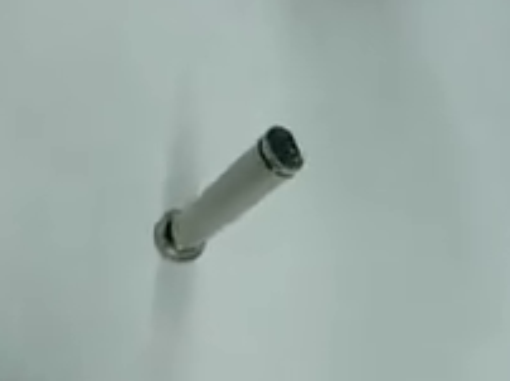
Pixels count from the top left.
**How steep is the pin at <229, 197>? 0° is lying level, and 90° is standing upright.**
89 degrees.

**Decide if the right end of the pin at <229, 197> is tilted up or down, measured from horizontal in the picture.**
Up.

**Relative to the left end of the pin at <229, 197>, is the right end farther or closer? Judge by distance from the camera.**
Closer.

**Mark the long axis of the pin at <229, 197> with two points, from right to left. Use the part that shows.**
<298, 140> and <158, 252>

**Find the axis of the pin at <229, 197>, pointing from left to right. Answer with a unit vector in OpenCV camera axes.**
x=0.54, y=-0.40, z=-0.74

